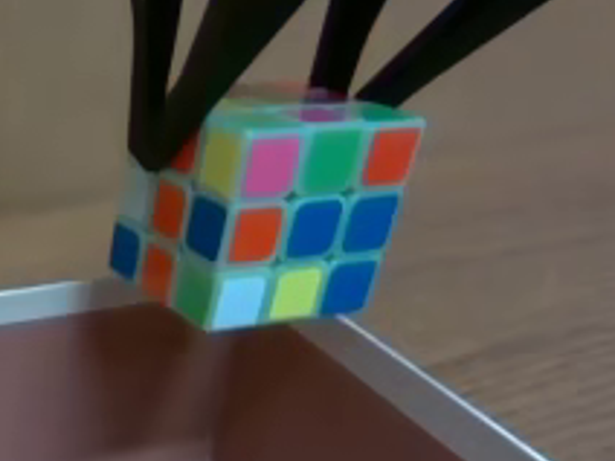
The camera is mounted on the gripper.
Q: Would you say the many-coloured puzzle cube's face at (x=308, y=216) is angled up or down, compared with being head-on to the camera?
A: Down.
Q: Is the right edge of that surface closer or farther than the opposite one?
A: Farther.
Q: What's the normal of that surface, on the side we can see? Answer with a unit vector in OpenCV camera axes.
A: (0.57, 0.33, -0.76)
